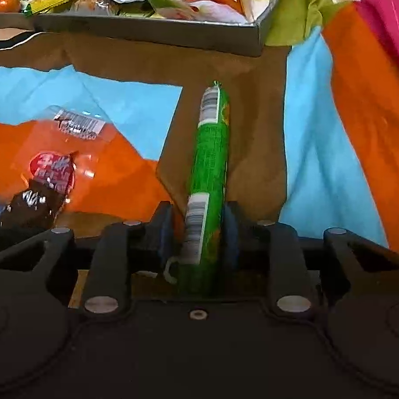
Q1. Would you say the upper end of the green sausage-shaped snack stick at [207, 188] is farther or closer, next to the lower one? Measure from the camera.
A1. farther

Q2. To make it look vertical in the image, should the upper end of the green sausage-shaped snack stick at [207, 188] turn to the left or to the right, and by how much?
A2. turn it 5 deg left

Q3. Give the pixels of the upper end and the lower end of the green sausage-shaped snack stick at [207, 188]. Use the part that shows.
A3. [217, 81] and [197, 295]

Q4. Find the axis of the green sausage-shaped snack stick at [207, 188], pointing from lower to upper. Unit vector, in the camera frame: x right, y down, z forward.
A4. x=0.08, y=-0.75, z=0.66

